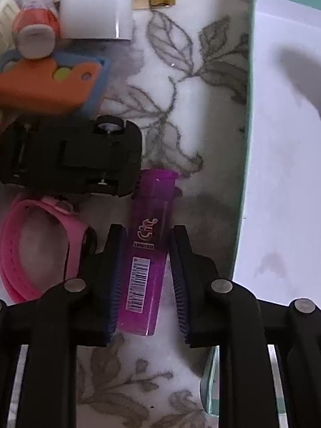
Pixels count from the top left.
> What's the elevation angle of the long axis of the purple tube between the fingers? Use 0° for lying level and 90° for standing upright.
3°.
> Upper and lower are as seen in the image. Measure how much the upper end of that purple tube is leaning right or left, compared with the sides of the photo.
Right by 8°.
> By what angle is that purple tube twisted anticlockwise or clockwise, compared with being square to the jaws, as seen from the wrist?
Clockwise by 9°.
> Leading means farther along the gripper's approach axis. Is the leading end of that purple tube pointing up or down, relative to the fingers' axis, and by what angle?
Up by 58°.
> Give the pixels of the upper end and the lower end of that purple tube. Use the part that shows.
(157, 168) and (134, 334)
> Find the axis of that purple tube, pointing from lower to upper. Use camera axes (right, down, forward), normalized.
x=0.12, y=-0.99, z=0.11
